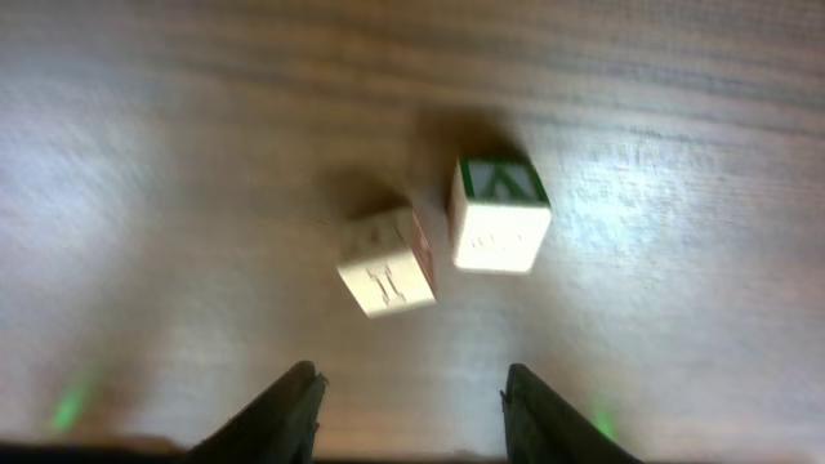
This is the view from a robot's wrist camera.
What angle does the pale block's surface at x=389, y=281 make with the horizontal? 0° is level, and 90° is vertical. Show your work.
Normal (right, down, forward): (0.02, 0.63, -0.78)
Up: (0.01, 0.65, -0.76)
Result: 2°
